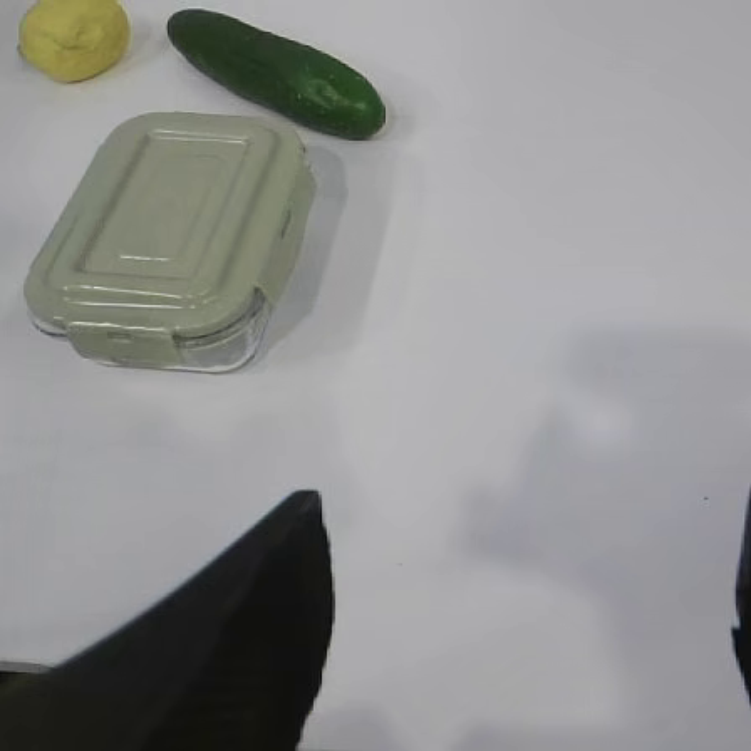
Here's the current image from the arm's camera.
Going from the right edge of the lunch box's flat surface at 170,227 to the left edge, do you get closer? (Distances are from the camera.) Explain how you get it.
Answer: Normal (right, down, forward): [-0.12, -0.57, -0.81]
Result: no
